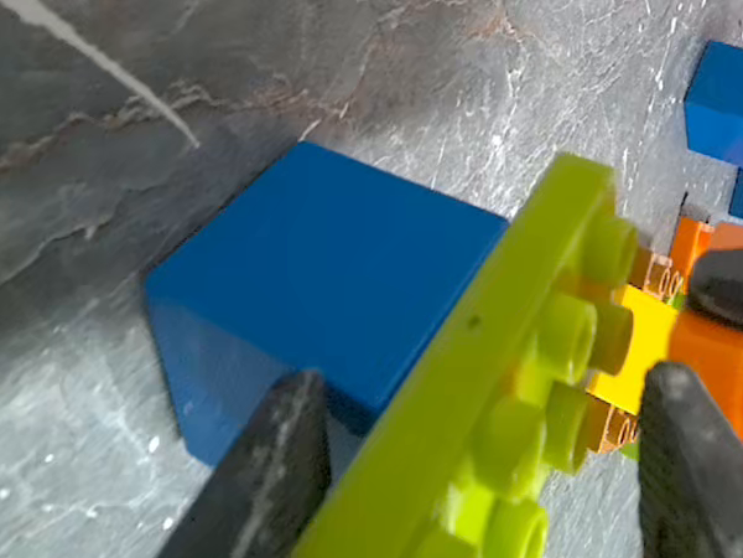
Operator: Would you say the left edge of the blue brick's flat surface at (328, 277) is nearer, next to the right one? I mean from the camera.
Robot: no
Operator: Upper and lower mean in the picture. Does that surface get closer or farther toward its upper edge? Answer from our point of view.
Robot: farther
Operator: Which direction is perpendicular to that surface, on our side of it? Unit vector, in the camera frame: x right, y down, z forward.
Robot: x=-0.11, y=-0.69, z=-0.71
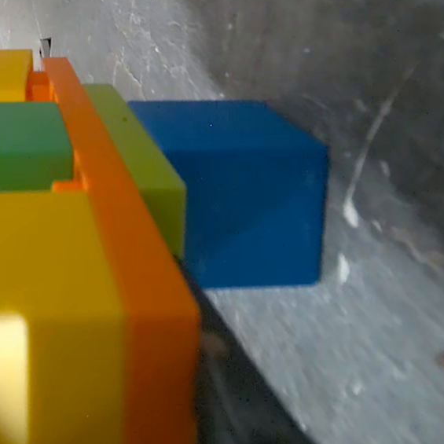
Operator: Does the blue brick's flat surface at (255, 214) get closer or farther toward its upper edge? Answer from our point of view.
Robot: closer
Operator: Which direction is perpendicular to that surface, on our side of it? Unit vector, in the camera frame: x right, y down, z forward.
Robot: x=0.24, y=0.46, z=-0.85
